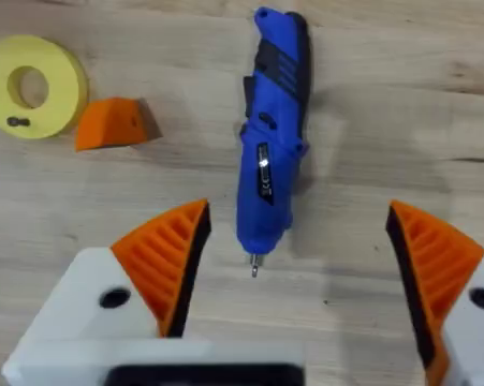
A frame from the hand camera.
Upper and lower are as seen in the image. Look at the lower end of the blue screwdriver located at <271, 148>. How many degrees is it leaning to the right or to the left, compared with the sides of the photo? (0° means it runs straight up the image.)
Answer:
Left by 8°
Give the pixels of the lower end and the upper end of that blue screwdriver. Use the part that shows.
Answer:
<253, 277> and <290, 11>
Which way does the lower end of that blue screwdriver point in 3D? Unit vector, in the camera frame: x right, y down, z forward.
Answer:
(-0.13, 0.98, 0.14)
